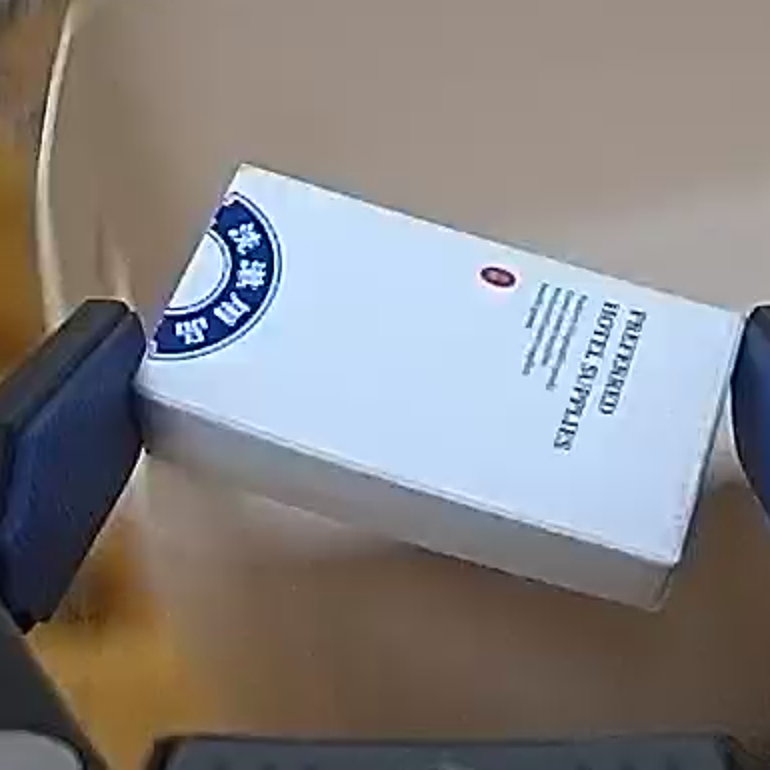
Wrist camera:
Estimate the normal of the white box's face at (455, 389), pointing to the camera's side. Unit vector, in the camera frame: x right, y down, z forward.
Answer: [0.03, -0.49, -0.87]
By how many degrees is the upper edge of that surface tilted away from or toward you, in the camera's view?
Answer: 29 deg away from me
